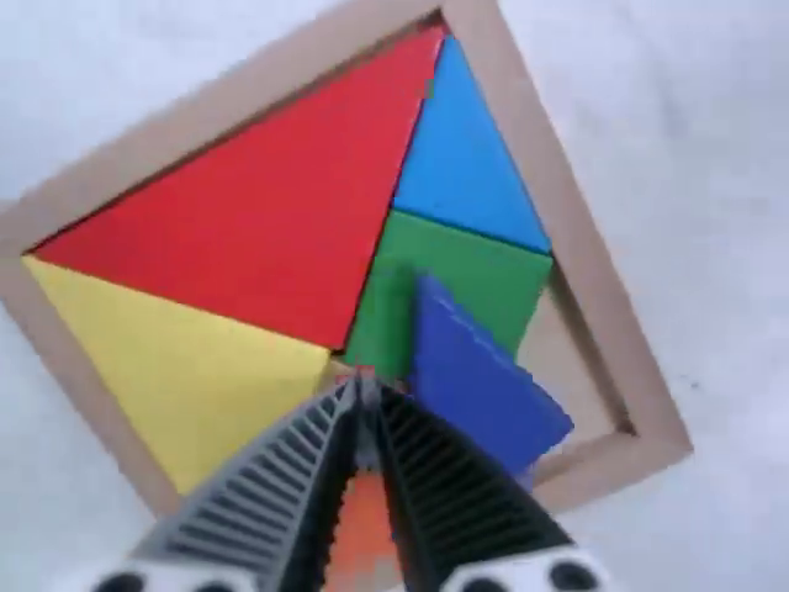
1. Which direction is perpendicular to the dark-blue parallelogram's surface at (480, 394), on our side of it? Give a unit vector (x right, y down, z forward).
x=-0.09, y=0.30, z=-0.95
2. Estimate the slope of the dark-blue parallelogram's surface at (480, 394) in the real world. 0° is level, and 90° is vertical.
5 deg
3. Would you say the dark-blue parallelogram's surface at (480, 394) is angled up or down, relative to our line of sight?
down
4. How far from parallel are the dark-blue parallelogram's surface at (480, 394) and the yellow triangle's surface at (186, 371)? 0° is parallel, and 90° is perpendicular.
3 deg
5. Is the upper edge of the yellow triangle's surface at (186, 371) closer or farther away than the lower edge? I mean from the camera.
closer
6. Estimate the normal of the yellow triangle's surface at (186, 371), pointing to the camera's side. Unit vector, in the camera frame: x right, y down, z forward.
x=-0.05, y=0.26, z=-0.96
